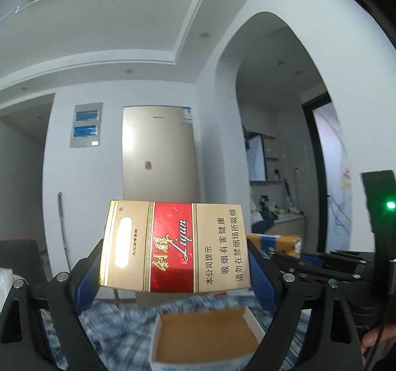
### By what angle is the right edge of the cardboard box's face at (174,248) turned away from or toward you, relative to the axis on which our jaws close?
2° away from me

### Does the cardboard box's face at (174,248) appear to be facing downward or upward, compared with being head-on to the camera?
upward

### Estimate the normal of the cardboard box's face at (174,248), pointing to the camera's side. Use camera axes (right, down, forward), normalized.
(0.16, -0.54, -0.83)

